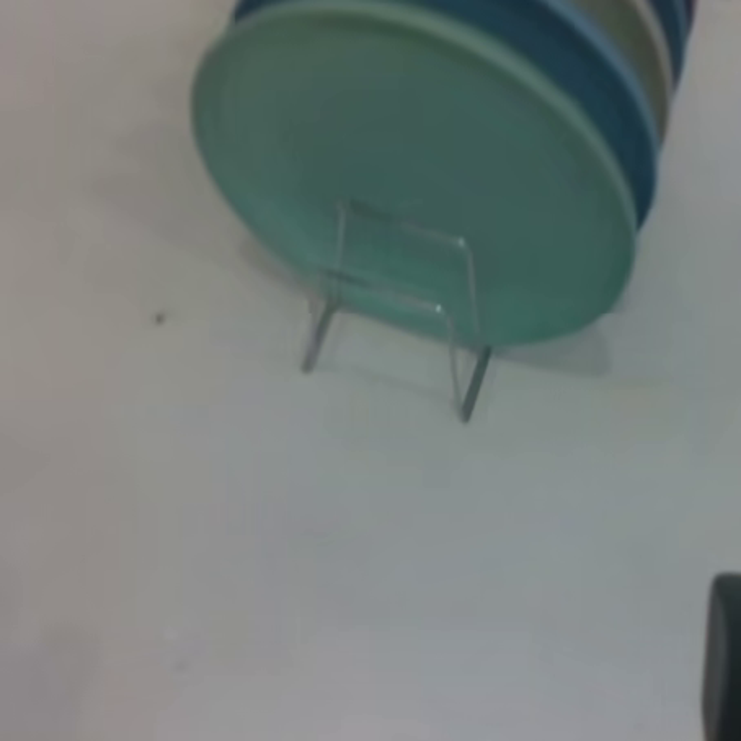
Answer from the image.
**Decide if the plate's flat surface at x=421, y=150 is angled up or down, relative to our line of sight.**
down

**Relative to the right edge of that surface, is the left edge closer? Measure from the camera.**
no

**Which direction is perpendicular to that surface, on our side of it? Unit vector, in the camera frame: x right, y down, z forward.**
(-0.35, 0.84, -0.42)

